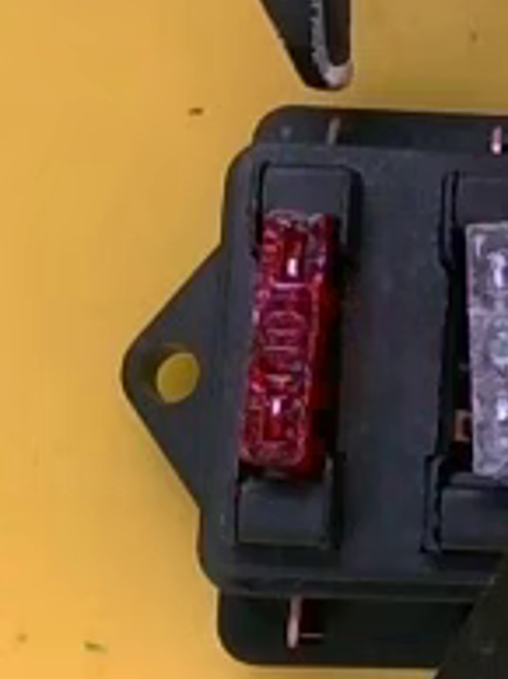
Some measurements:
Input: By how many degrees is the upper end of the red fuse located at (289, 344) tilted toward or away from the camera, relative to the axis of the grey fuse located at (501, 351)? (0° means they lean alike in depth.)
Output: 0 degrees
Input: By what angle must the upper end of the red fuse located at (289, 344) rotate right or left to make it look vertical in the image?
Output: turn it left by 4 degrees
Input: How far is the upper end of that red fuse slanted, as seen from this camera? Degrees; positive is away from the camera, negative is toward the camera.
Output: 5
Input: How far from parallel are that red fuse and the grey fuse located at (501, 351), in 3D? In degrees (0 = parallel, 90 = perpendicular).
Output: 5 degrees
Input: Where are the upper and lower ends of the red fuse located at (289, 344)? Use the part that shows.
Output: (298, 212) and (281, 477)
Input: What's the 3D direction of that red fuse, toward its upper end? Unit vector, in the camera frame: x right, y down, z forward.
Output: [0.06, -0.99, 0.10]
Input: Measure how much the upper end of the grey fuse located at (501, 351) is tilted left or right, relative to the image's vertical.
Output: left by 2 degrees
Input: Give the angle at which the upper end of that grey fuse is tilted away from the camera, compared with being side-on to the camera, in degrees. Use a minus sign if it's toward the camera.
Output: 4
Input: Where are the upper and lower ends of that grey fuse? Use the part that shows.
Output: (497, 222) and (506, 481)
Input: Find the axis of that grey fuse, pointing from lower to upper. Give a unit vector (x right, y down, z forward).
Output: [-0.02, -1.00, 0.09]
